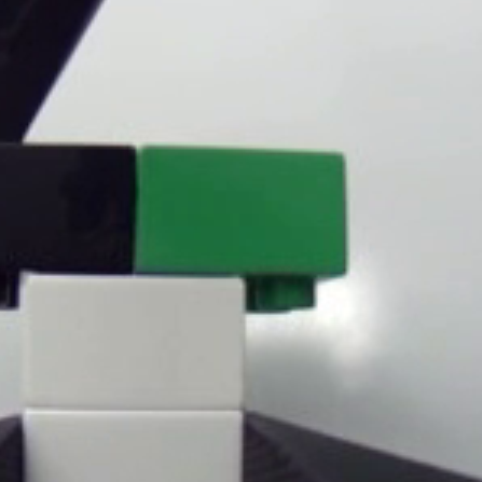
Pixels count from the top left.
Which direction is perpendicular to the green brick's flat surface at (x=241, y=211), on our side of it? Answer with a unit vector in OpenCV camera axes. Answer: x=0.17, y=-0.20, z=-0.97
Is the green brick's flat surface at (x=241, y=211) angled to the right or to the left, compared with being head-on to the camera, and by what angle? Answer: 10 deg to the right
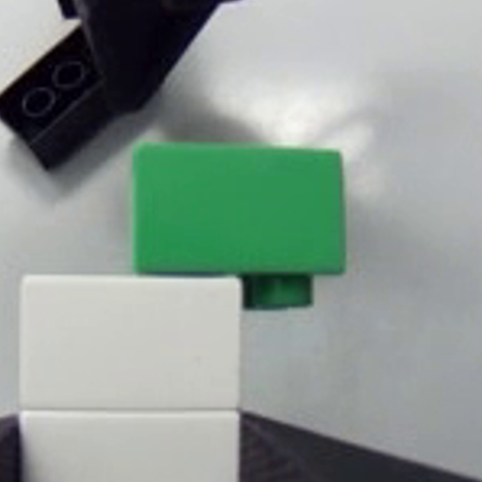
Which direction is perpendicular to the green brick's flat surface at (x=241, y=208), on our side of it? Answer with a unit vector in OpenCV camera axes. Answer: x=0.07, y=-0.15, z=-0.99
